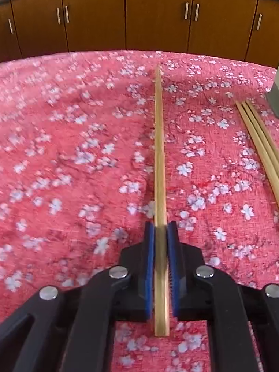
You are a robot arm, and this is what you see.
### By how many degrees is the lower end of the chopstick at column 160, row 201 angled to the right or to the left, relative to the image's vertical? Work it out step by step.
Ends: lower column 162, row 336; upper column 158, row 66
Result: 1° to the right.

